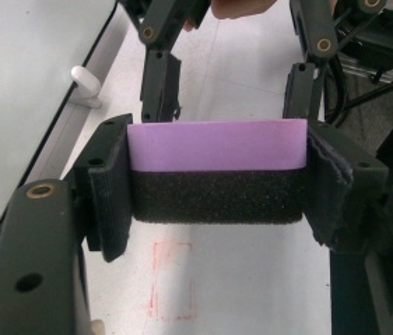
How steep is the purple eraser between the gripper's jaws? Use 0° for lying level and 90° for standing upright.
13°
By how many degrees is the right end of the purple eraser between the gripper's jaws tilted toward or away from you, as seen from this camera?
toward by 2°
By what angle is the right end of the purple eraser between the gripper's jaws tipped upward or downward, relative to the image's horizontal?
up by 1°
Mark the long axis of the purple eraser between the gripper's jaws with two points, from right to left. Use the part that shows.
(307, 145) and (128, 150)
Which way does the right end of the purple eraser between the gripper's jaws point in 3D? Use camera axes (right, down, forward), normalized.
[1.00, -0.02, -0.09]
